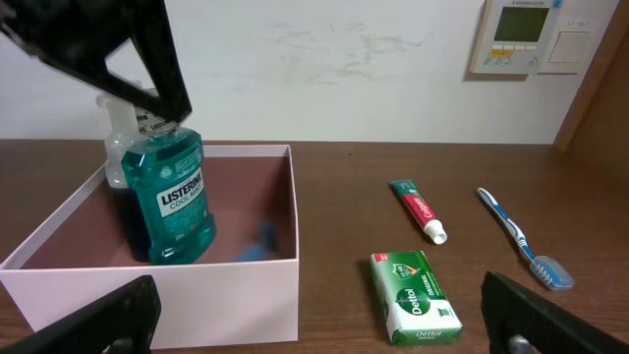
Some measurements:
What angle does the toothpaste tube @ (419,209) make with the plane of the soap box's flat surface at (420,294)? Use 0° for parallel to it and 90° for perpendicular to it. 2°.
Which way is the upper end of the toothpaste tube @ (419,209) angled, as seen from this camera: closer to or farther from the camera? Farther.
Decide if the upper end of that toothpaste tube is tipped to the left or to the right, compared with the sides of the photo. Left.
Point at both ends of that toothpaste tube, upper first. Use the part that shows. (398,176) and (442,243)
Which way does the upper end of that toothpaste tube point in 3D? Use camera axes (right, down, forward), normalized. [-0.07, -0.46, 0.89]
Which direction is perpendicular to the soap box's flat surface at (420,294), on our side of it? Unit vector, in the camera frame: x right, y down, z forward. [0.03, -0.87, -0.49]
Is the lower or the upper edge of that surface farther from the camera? Upper.
